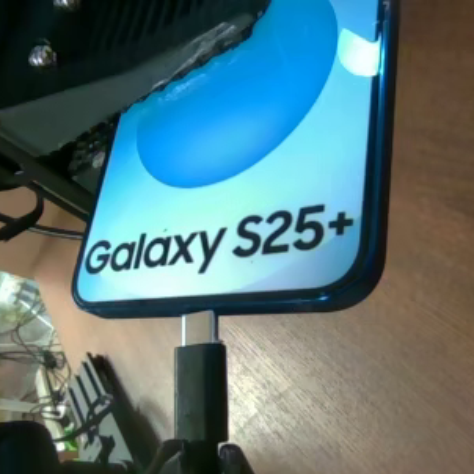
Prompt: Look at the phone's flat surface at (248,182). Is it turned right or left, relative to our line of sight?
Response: left

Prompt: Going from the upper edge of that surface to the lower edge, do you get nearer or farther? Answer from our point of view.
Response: nearer

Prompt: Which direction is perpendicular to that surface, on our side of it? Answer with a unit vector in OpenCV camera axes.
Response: (-0.53, -0.42, -0.74)

